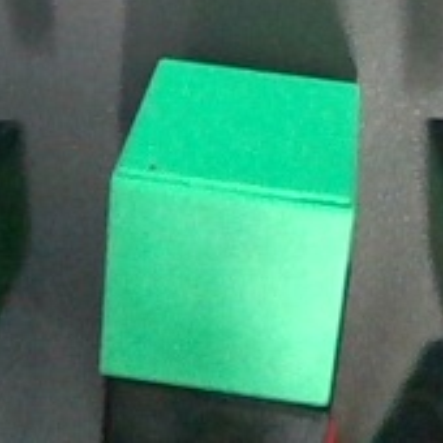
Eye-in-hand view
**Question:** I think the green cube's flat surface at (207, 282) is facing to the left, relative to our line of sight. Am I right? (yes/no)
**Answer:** Yes.

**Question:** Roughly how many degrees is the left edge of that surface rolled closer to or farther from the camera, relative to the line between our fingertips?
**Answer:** Farther by 8 degrees.

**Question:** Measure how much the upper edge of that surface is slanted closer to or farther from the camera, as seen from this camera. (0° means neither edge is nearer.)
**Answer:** Closer by 34 degrees.

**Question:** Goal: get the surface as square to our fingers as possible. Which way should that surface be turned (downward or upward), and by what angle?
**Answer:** Turn it up by 4 degrees.

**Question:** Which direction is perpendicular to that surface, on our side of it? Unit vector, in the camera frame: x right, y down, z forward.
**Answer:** (-0.20, 0.50, -0.84)

